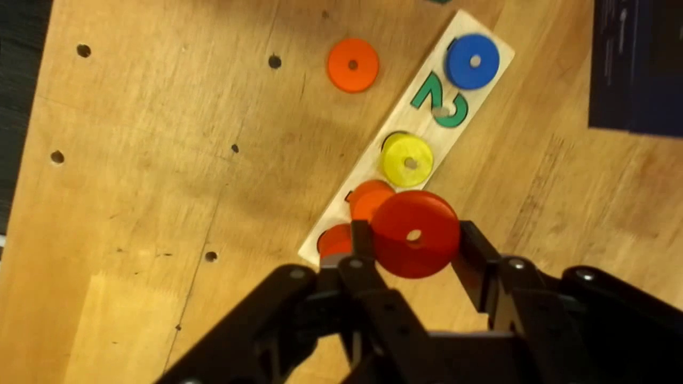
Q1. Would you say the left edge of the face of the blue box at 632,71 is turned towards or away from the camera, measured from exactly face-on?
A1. away

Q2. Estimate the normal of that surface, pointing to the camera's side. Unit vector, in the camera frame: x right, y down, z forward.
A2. x=-1.00, y=0.09, z=-0.03

